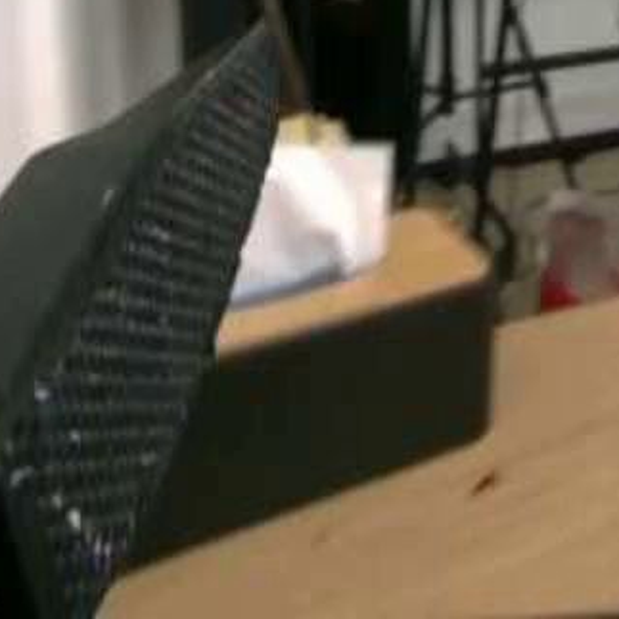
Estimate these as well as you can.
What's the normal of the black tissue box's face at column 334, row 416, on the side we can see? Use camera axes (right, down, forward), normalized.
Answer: [0.25, 0.38, -0.89]
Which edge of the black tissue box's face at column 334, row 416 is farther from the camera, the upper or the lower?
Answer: Lower.
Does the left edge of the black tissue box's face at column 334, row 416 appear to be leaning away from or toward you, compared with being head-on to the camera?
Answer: Toward.
